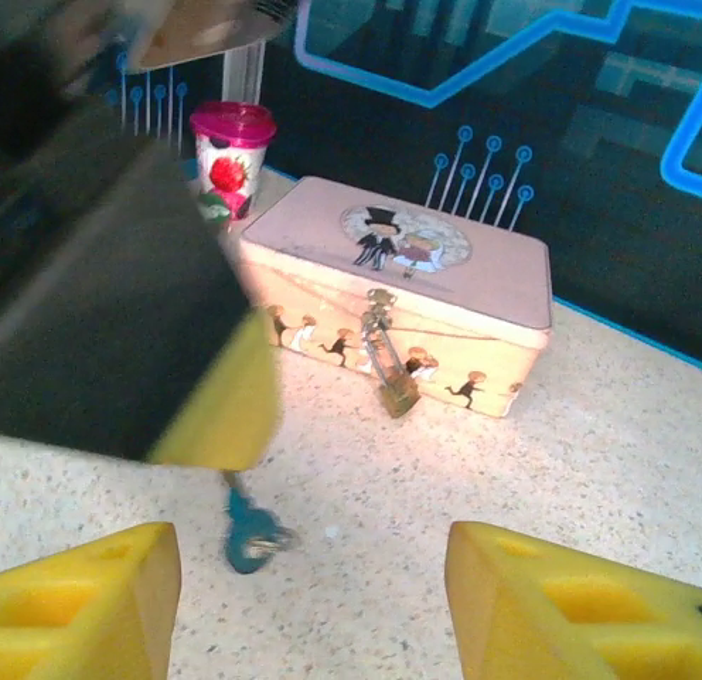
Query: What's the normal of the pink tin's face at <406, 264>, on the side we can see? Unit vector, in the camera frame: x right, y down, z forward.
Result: (0.20, -0.80, -0.57)
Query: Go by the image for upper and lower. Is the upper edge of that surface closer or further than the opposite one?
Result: Further.
